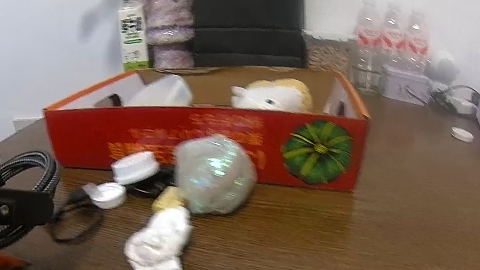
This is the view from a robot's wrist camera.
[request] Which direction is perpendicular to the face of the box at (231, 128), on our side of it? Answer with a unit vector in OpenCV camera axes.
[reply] (-0.19, 0.41, -0.89)
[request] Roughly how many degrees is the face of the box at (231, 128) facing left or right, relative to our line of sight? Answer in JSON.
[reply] {"direction": "left", "degrees": 13}
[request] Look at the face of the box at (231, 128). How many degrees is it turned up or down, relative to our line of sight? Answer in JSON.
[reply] {"direction": "down", "degrees": 24}
